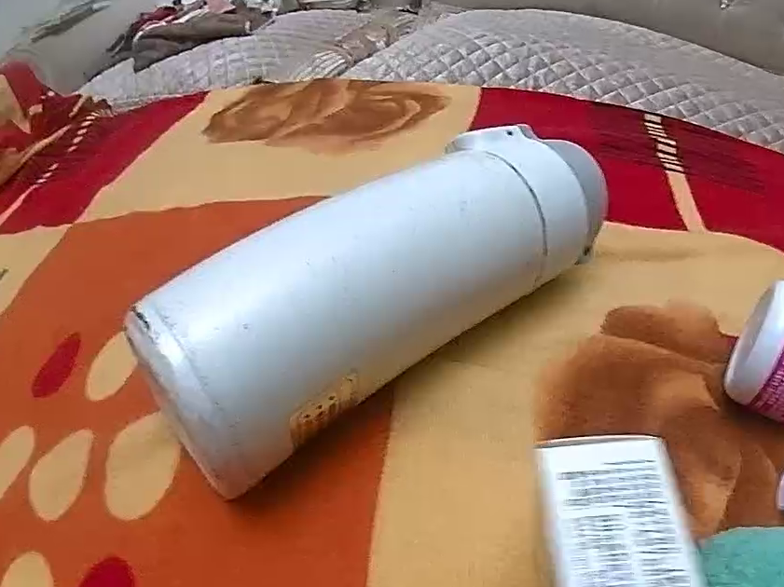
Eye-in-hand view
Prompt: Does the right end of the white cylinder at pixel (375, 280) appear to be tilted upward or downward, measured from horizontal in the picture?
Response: Up.

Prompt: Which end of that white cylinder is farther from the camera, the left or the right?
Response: Right.

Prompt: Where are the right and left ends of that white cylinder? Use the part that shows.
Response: (602, 176) and (169, 420)

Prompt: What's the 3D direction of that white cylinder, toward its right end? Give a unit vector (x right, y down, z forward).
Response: [0.77, -0.43, 0.48]

